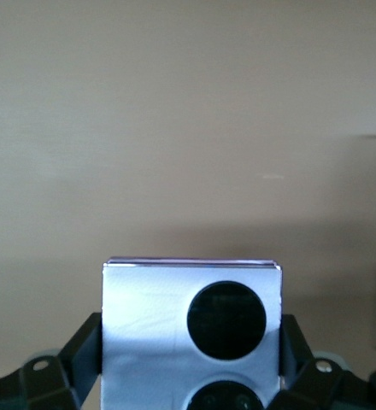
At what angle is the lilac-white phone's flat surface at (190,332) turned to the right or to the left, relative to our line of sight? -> 6° to the left.
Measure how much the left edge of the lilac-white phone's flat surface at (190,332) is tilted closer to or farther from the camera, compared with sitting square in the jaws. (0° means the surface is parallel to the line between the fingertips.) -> 2° farther from the camera.
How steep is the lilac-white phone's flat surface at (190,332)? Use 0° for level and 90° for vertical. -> 11°.
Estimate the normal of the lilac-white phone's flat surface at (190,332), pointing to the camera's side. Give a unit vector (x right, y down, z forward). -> (-0.11, -0.08, -0.99)
